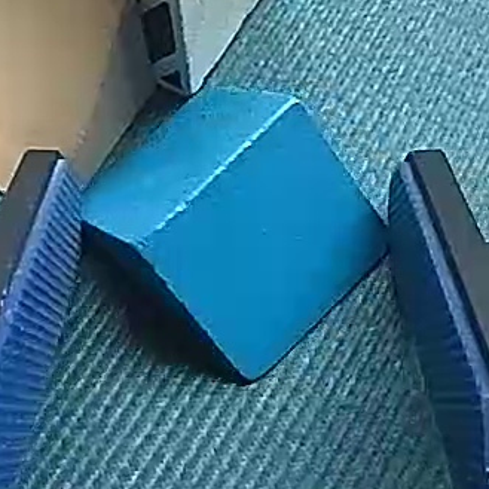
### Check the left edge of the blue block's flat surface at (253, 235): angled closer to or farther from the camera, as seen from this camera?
closer

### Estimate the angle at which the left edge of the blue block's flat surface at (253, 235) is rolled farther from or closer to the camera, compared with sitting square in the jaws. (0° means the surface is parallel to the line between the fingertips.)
closer by 31 degrees

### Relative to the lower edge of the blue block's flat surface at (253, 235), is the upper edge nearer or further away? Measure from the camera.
nearer

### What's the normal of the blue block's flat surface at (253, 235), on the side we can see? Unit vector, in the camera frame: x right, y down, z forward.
(0.53, 0.24, -0.81)

